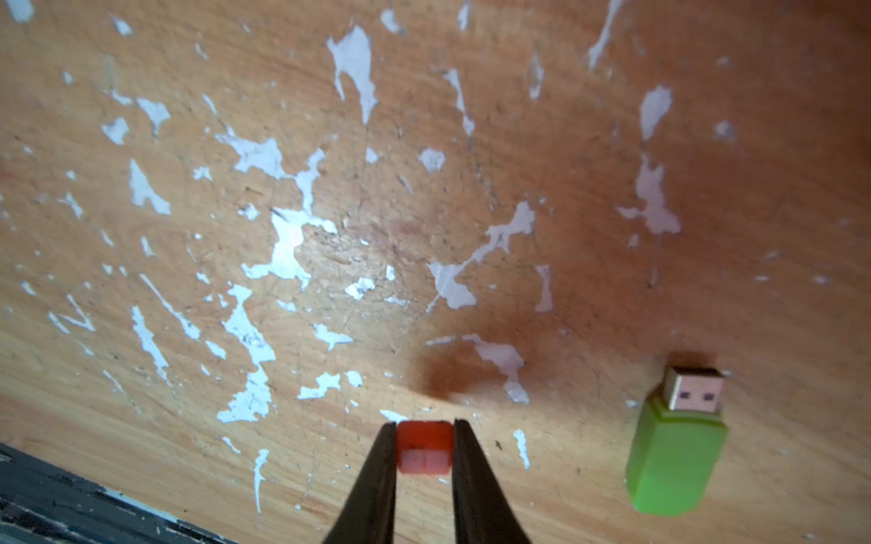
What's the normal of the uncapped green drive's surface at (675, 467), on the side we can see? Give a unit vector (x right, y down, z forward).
[-0.16, 0.41, -0.90]

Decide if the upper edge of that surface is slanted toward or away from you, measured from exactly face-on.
Toward

